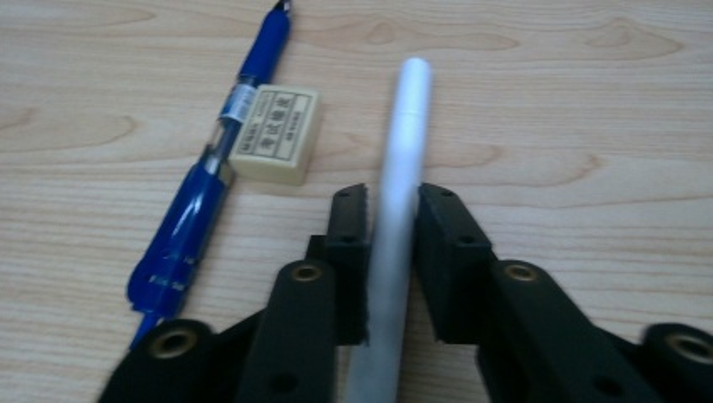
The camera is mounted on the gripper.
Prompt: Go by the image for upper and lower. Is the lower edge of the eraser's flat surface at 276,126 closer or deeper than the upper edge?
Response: closer

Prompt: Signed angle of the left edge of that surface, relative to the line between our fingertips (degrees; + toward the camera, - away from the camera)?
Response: -2

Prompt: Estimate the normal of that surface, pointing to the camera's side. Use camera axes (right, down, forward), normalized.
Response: [-0.02, -0.47, -0.89]

